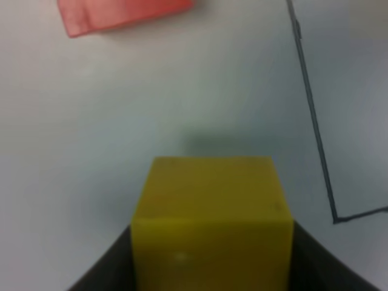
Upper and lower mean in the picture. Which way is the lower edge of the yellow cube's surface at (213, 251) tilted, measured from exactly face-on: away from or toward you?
away
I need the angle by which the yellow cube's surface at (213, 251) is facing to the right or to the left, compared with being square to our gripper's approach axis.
left by 3°
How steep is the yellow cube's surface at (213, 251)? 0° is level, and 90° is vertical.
7°
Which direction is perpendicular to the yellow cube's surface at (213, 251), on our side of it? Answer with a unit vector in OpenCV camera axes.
(-0.02, 0.23, -0.97)
